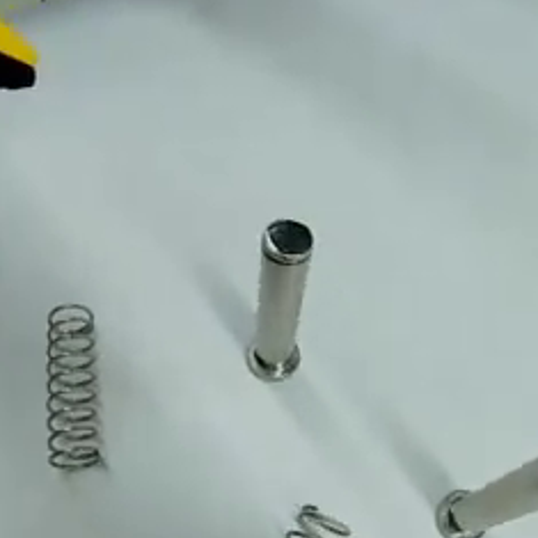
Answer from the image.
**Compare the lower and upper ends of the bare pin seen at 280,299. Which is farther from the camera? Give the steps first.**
Ends: upper 291,220; lower 269,378
Axis, lower to upper (right, down, forward): (0.06, -0.62, -0.78)
Result: lower

